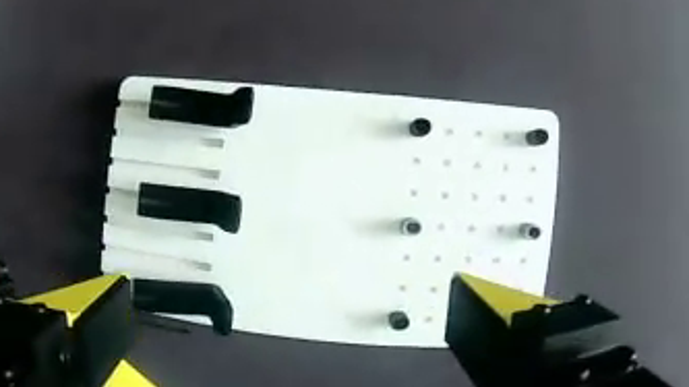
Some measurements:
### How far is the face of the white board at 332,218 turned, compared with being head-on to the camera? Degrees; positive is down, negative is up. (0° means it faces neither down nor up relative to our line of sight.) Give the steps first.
Normal (right, down, forward): [0.02, 0.03, -1.00]
Result: 5

